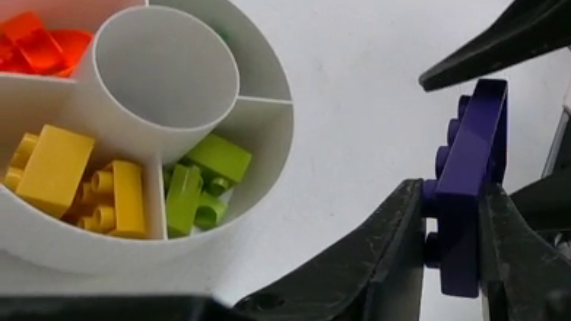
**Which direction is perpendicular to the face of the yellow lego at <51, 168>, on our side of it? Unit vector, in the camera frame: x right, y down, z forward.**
[0.46, -0.31, -0.83]

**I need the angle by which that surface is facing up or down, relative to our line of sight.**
18° up

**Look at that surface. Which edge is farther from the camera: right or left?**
The right edge

